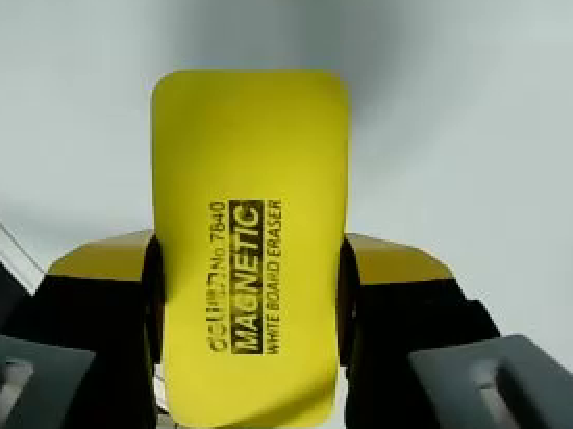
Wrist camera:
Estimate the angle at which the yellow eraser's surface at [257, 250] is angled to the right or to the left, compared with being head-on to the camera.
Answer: 0 degrees.
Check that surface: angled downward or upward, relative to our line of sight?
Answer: Downward.
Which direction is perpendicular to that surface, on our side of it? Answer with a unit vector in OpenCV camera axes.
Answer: x=0.07, y=0.20, z=-0.98
